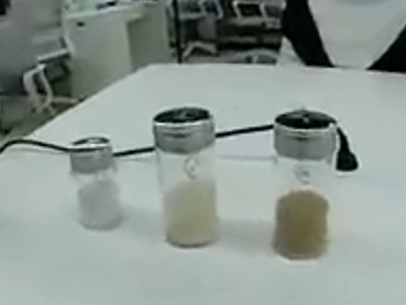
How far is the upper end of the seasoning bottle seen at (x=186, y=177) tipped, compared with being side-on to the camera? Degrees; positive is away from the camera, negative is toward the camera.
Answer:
-25
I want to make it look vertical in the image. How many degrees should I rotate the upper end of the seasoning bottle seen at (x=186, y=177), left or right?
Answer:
turn it right by 3 deg
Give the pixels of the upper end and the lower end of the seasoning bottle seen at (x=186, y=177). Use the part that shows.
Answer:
(x=182, y=107) and (x=190, y=246)
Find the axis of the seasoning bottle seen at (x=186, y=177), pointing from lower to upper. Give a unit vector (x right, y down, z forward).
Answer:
(-0.04, -0.93, -0.36)
